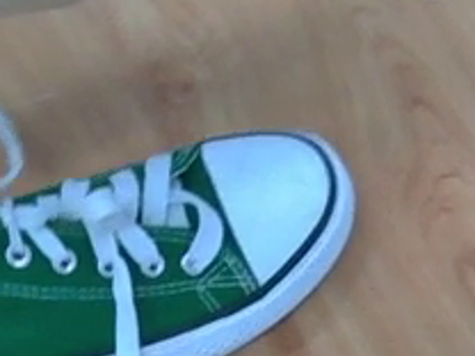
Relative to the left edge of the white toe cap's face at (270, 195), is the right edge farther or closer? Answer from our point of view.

farther

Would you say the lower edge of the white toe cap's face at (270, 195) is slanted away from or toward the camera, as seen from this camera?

toward the camera

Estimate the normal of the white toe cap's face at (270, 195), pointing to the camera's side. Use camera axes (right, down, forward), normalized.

[0.11, -0.45, -0.88]

